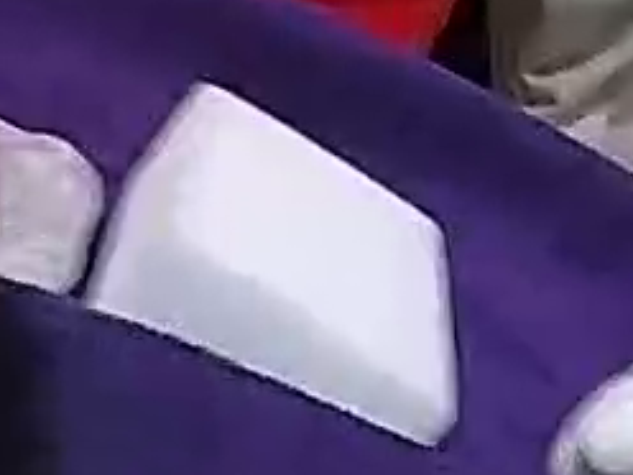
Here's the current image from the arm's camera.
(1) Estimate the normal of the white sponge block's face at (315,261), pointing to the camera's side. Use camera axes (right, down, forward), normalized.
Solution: [0.55, -0.75, -0.37]
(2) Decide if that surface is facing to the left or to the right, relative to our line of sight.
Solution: right
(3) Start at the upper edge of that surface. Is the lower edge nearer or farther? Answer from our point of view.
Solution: nearer
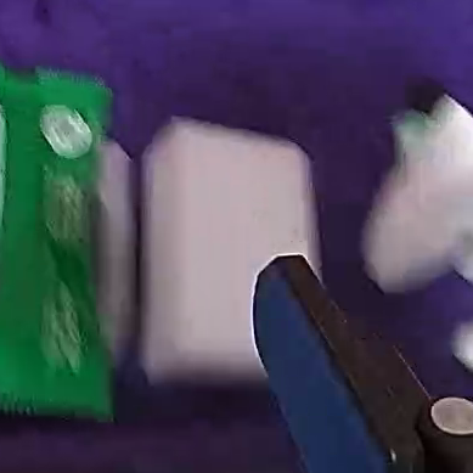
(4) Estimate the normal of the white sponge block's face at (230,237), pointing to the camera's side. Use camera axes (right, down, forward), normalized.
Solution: [0.43, -0.35, -0.83]
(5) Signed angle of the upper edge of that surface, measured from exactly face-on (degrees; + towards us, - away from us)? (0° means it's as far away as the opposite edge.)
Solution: -23
